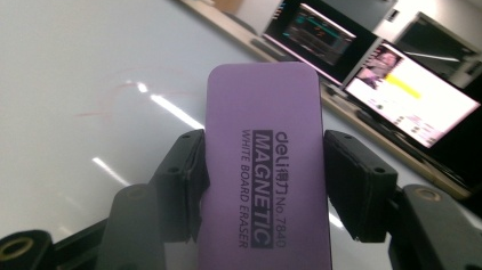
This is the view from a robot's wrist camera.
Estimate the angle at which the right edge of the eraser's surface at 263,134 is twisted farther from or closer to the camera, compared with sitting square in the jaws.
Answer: closer by 1°
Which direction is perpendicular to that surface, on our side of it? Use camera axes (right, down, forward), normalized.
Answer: x=-0.01, y=-0.12, z=-0.99
